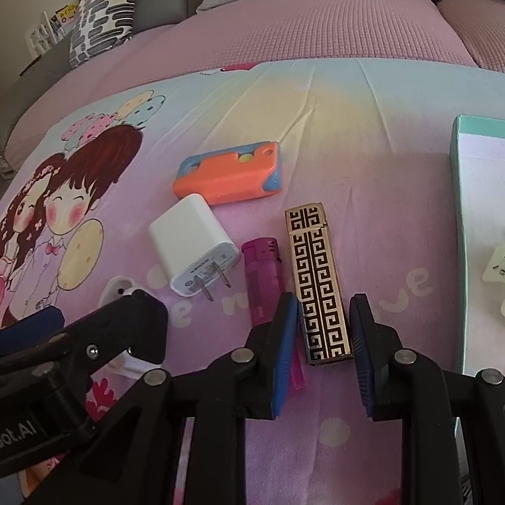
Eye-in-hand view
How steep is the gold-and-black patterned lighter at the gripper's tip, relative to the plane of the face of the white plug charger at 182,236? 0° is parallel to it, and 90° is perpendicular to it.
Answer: 2 degrees
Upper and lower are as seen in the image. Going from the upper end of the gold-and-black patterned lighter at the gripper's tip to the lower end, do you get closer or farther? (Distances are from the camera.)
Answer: closer
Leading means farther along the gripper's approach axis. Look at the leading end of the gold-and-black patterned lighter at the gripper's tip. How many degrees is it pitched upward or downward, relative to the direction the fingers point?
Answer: 42 degrees upward
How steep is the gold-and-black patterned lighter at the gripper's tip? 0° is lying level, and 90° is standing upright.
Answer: 1 degree
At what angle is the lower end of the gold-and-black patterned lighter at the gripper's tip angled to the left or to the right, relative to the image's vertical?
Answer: 10 degrees to the right
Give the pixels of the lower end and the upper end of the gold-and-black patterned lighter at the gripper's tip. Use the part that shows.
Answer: 331,362 and 302,204
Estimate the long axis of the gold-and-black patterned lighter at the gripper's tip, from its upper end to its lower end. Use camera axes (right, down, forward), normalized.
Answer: x=0.05, y=0.87, z=-0.48
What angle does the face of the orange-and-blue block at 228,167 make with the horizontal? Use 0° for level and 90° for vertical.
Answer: 1 degree
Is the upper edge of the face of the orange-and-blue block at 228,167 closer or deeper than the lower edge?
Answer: deeper
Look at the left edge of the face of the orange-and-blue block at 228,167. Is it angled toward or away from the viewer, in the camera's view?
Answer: away from the viewer
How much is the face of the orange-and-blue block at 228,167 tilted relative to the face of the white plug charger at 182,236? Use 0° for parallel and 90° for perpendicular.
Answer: 4 degrees
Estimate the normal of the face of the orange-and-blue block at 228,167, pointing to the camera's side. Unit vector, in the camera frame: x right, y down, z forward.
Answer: x=-0.31, y=-0.46, z=-0.83
